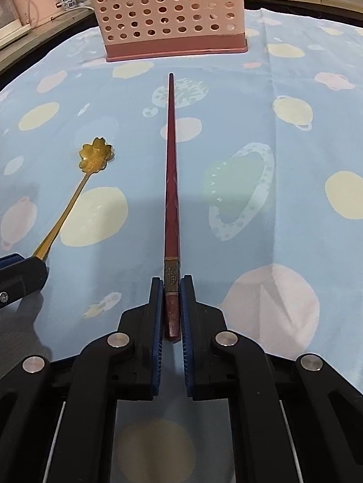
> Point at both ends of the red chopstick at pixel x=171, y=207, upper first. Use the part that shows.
x=171, y=73 and x=172, y=342
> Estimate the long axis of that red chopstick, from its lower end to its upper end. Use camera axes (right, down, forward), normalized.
x=-0.02, y=-0.85, z=0.52
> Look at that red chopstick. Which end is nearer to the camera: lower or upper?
Lower.
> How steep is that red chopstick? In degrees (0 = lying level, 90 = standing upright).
1 degree.
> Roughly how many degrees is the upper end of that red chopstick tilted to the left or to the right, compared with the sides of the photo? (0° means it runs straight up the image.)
0 degrees.
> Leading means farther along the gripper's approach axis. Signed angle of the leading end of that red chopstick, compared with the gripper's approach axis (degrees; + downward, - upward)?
-39
